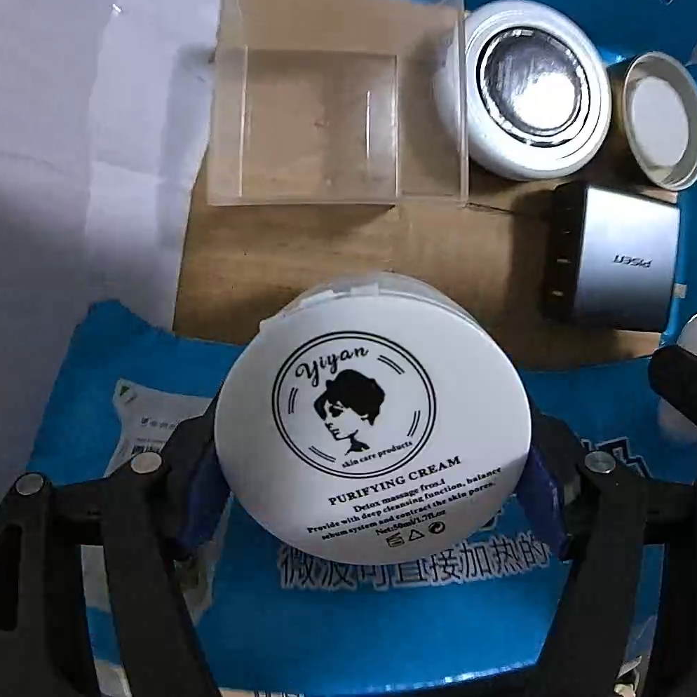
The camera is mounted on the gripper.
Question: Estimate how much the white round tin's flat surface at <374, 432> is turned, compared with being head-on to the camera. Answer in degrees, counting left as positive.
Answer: -3

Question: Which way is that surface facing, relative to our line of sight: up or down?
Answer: down

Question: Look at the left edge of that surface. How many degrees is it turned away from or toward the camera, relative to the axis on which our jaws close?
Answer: 2 degrees toward the camera

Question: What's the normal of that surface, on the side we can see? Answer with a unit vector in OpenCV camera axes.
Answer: [-0.01, 0.25, -0.97]

